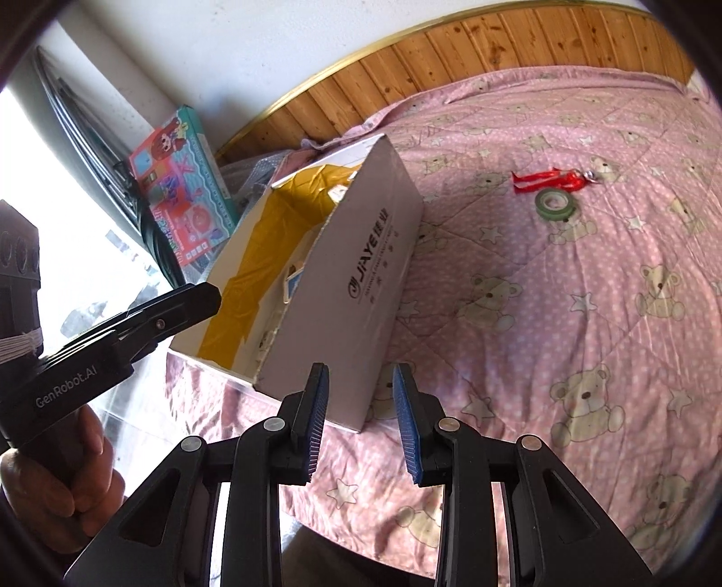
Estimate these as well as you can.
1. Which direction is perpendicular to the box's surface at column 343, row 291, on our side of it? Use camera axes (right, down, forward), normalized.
(0.80, -0.06, -0.60)
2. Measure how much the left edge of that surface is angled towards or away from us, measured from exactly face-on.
50 deg towards
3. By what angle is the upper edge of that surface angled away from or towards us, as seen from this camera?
5 deg away
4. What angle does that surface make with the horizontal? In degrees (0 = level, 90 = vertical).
89 deg
